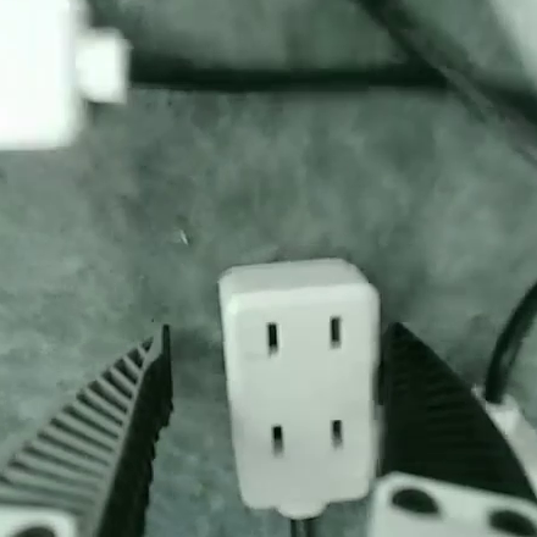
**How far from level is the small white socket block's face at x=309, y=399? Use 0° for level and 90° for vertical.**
1°

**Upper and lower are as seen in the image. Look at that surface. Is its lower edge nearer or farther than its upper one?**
farther

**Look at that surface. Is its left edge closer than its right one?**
yes

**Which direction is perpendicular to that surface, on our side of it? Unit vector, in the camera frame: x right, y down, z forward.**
(0.17, 0.25, -0.95)

